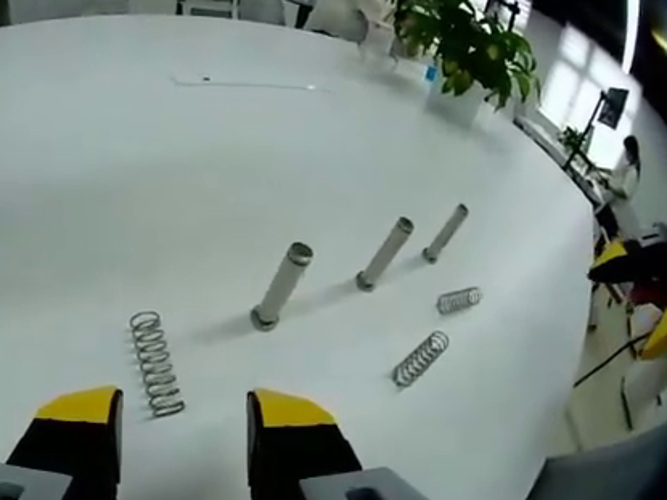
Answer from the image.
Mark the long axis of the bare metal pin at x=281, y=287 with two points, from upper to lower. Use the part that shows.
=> x=303, y=244 and x=258, y=328
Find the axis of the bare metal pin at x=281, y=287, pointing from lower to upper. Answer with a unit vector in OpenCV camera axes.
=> [0.40, -0.66, -0.63]
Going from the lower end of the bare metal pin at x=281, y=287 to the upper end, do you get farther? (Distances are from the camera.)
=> no
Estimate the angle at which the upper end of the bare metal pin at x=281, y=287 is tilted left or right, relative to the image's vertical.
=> right by 28°
